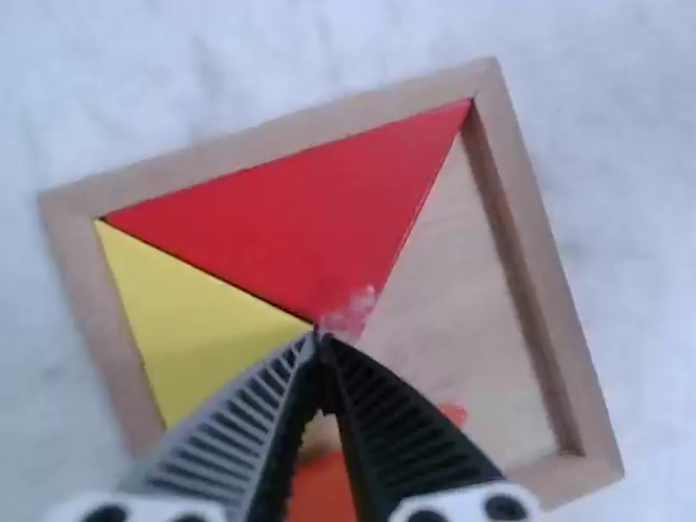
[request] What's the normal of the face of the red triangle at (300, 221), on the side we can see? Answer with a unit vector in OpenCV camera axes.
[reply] x=0.10, y=0.03, z=-0.99
